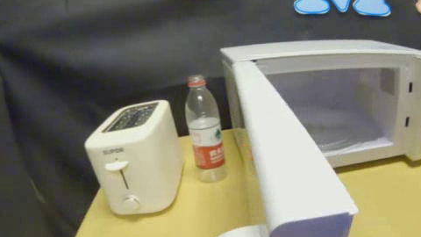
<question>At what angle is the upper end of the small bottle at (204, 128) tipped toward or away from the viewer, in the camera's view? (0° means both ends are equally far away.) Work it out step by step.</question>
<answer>Ends: upper (194, 75); lower (214, 181)
Axis, lower to upper (right, down, forward): [-0.16, -0.98, -0.11]
Result: 9 degrees toward</answer>
